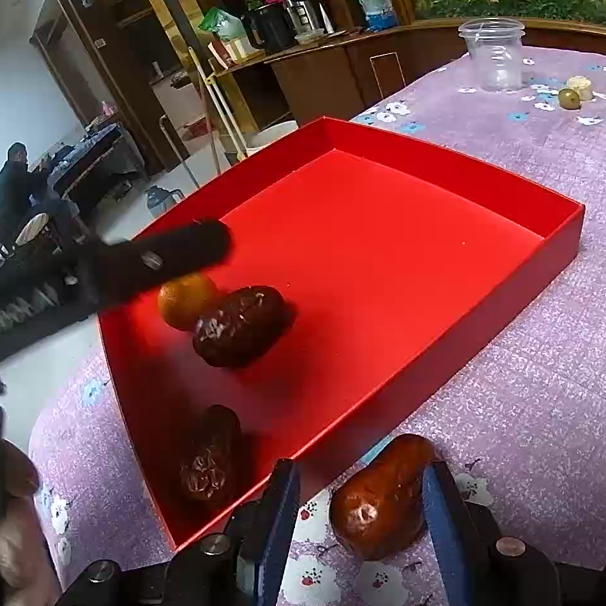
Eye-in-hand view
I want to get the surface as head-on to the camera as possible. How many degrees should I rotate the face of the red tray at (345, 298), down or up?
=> Turn it 43° down
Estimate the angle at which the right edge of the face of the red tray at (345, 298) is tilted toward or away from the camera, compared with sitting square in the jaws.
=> 14° toward
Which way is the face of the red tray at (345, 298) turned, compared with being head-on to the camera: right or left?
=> Left
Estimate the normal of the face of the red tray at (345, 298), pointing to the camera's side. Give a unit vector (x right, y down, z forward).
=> [-0.34, -0.65, -0.68]
